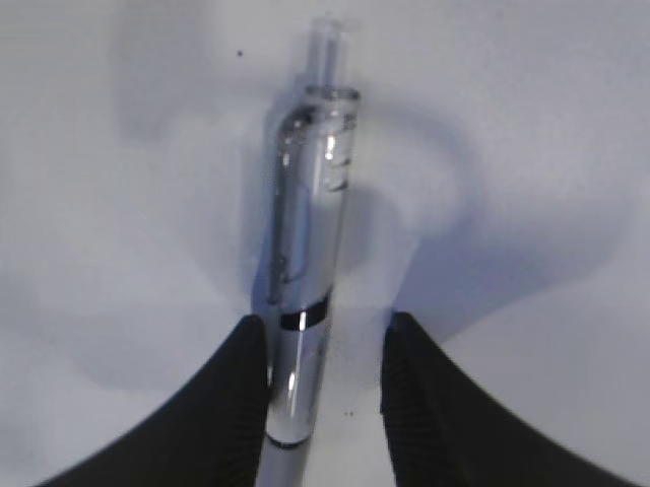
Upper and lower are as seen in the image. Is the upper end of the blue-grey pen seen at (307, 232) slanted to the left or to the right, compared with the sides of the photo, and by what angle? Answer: to the right by 6 degrees
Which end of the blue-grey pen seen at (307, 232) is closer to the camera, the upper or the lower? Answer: the upper end
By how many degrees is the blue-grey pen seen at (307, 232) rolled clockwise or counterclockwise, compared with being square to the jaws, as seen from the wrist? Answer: clockwise by 6 degrees
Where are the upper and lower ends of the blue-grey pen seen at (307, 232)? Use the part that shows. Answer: (330, 21) and (285, 447)
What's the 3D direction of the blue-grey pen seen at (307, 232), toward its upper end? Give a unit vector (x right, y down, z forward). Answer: [0.11, -0.94, -0.33]
